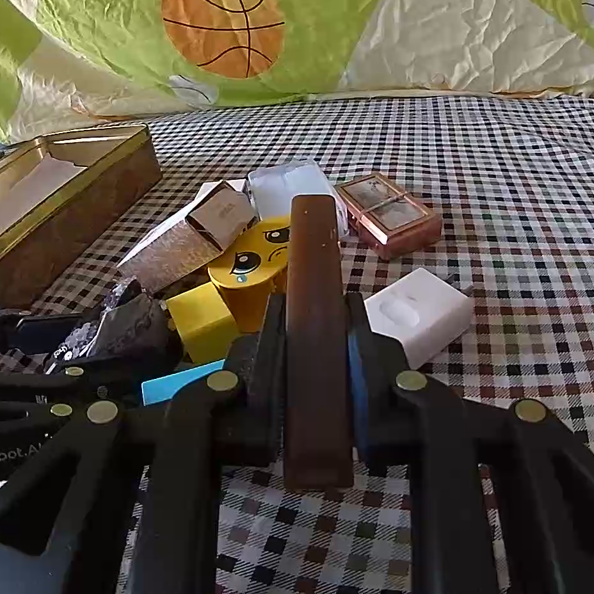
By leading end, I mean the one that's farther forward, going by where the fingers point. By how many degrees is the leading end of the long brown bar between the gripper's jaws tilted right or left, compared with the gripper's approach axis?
2° left
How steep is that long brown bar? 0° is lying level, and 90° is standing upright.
11°
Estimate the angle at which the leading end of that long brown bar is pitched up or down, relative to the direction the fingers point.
27° up
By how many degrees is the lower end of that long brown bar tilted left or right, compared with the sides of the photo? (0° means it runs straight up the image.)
2° right
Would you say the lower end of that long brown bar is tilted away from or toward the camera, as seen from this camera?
toward
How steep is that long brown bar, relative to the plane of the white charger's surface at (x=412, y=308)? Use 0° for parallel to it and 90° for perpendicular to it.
13°
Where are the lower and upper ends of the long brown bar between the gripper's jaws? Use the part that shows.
(x=321, y=489) and (x=308, y=195)
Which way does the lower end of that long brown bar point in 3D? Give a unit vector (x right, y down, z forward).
x=0.01, y=0.82, z=-0.57
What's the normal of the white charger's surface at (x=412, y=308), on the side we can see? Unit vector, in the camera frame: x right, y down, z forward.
x=-0.12, y=-0.73, z=-0.67
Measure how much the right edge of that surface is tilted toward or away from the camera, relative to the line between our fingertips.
6° toward
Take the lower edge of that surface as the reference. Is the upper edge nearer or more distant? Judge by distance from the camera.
more distant
